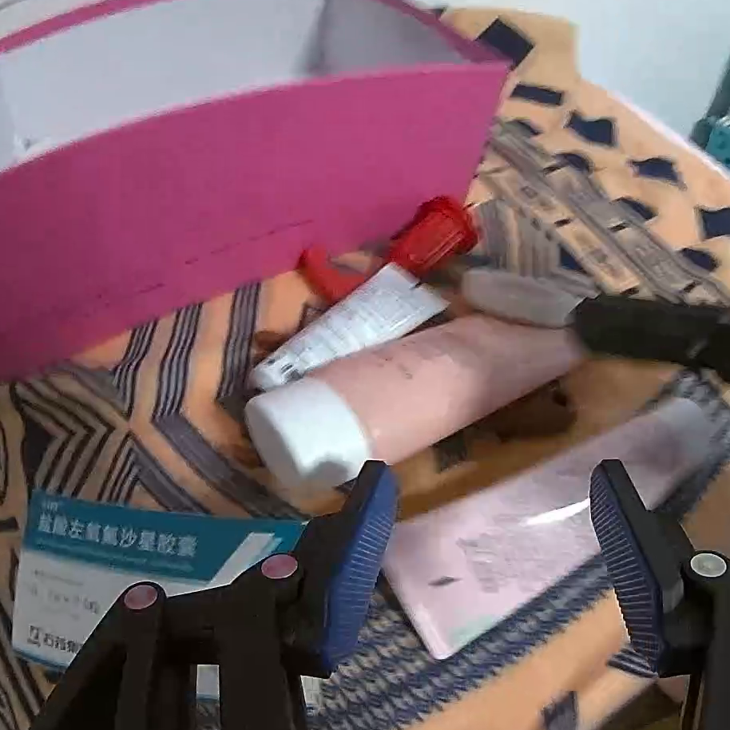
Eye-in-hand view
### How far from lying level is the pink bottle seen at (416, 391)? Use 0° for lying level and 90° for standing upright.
13°

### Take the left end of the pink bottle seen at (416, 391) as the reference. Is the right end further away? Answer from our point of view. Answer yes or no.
Yes

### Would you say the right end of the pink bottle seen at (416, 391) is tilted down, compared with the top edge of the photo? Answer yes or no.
No

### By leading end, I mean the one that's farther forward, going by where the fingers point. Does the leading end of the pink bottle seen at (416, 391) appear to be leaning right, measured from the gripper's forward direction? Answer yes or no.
Yes

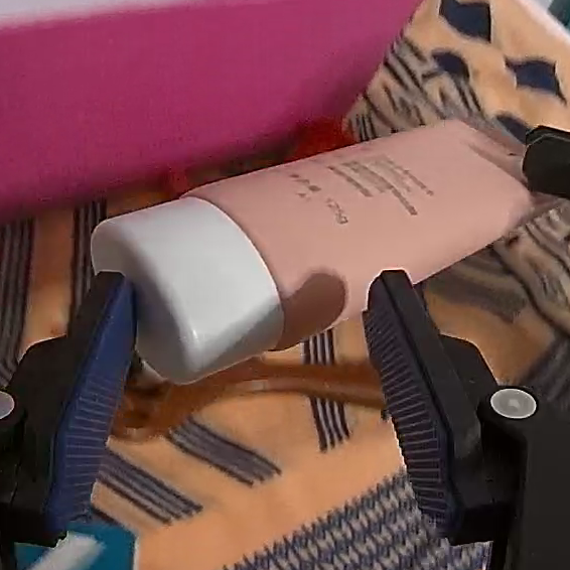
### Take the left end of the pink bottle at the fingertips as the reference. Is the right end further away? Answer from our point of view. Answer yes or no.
Yes

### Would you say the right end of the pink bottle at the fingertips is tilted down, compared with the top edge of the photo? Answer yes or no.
No

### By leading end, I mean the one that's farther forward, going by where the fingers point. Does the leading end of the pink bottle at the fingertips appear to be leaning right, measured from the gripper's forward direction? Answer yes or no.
Yes

